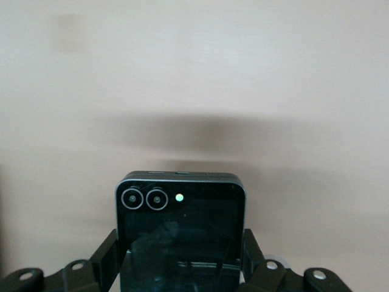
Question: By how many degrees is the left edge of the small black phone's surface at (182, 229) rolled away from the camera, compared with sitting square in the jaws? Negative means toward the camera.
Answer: -1

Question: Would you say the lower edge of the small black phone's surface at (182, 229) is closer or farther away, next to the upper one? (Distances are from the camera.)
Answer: Farther away

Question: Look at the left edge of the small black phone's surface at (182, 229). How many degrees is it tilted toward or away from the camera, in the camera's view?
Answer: Away from the camera by 3 degrees

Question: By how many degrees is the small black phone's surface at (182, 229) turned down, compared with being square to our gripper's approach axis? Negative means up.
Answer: 9

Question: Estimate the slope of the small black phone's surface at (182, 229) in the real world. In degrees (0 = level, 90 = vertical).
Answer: 4 degrees

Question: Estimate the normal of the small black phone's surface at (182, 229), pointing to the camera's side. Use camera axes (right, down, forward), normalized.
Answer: x=0.01, y=0.23, z=-0.97

